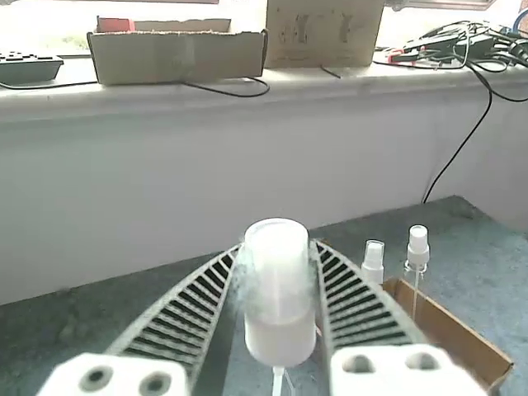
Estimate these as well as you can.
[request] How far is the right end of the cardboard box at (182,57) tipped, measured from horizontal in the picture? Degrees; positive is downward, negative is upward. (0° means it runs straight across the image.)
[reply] -2
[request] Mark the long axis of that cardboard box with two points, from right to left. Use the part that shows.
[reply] (266,54) and (91,60)
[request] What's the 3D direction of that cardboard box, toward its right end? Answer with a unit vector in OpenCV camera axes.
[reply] x=0.96, y=-0.13, z=0.26
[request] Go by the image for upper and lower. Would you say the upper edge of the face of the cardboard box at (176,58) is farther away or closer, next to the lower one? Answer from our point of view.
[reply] closer
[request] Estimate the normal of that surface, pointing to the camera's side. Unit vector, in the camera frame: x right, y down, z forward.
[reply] x=0.28, y=0.71, z=-0.65
